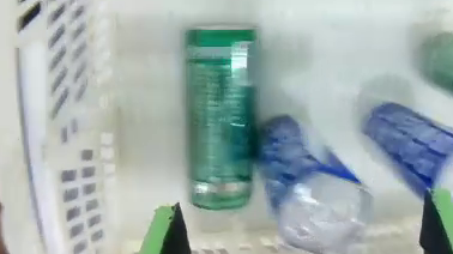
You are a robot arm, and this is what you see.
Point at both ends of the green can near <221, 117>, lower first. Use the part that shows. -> <221, 208> and <222, 26>
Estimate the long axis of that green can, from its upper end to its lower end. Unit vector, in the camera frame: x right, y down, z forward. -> (-0.01, 0.97, 0.23)
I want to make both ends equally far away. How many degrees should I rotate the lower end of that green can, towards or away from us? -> turn it towards us by 13 degrees
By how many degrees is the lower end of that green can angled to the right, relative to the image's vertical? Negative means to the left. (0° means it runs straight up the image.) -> 0
